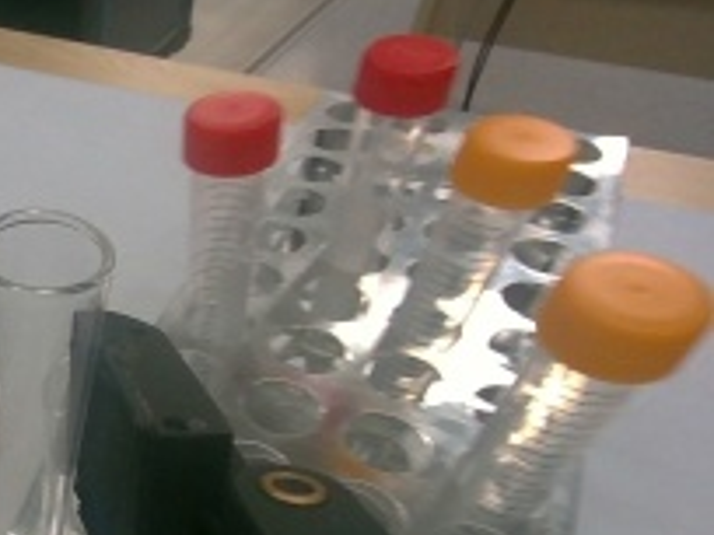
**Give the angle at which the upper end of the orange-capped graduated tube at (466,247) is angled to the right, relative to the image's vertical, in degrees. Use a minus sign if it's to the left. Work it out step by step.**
Ends: upper (534,117); lower (406,363)
Result: 28

